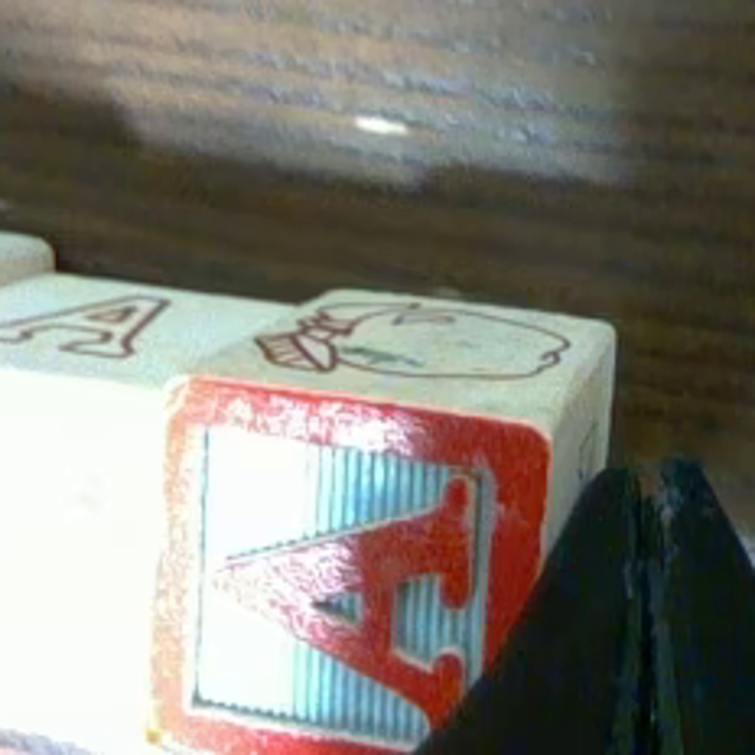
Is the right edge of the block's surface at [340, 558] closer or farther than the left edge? Closer
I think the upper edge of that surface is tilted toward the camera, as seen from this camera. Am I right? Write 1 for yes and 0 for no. 1
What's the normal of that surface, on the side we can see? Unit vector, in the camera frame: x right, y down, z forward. (-0.34, 0.29, -0.89)
